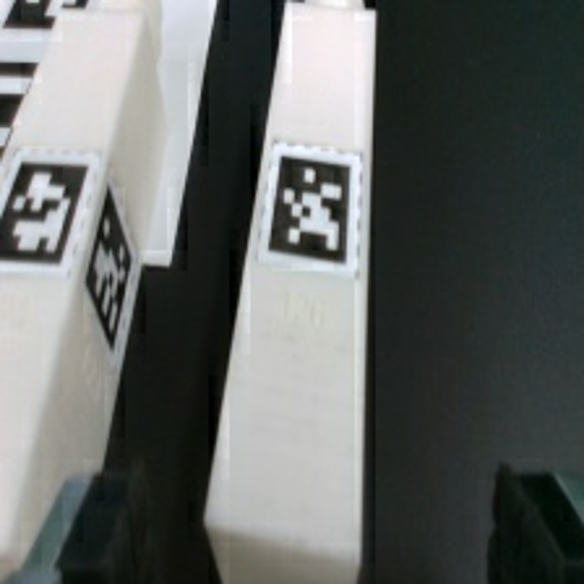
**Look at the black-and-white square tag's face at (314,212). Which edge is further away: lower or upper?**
upper

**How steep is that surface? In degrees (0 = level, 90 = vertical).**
2°

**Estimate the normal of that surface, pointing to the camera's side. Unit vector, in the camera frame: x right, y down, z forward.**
[-0.01, -0.63, -0.78]

